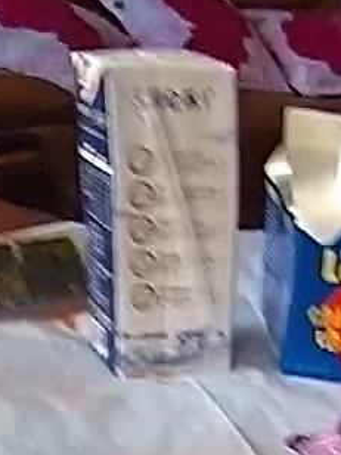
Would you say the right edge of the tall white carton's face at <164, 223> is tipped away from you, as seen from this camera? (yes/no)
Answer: Yes.
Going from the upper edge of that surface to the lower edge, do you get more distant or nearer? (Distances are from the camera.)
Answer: More distant.
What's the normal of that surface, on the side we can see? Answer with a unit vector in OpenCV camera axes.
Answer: (0.34, 0.27, -0.90)
